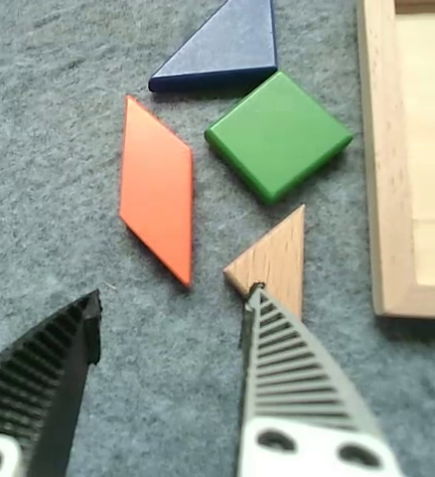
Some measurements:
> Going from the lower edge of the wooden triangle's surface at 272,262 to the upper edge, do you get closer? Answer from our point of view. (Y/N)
N
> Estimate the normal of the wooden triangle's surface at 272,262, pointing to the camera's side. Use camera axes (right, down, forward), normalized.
x=0.02, y=-0.23, z=-0.97
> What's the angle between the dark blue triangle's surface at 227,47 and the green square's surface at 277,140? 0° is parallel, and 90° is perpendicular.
0°
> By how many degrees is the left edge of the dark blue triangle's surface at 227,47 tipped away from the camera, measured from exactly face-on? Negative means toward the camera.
-1
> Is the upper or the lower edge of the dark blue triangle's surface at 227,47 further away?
upper
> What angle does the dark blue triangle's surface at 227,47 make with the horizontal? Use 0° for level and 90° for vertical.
1°
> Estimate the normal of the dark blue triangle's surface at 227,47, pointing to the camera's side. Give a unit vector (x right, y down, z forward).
x=0.01, y=-0.22, z=-0.98
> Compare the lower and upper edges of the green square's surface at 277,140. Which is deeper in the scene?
upper
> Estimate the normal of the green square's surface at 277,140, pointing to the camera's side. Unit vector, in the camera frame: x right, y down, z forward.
x=0.02, y=-0.22, z=-0.97
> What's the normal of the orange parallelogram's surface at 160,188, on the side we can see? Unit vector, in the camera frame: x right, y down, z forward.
x=0.00, y=-0.22, z=-0.98
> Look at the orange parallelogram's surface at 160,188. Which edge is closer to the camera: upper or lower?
lower
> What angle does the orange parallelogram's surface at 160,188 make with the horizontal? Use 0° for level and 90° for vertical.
1°
